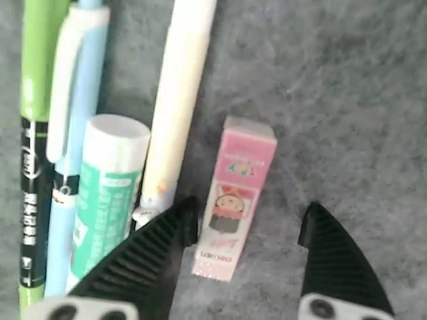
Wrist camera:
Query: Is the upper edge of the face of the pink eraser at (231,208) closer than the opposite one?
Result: yes
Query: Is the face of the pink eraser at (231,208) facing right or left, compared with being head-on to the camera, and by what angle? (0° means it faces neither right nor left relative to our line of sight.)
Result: 0°
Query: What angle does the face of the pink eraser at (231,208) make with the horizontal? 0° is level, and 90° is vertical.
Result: 2°
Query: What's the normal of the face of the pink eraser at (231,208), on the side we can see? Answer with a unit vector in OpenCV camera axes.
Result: x=-0.06, y=0.40, z=-0.92
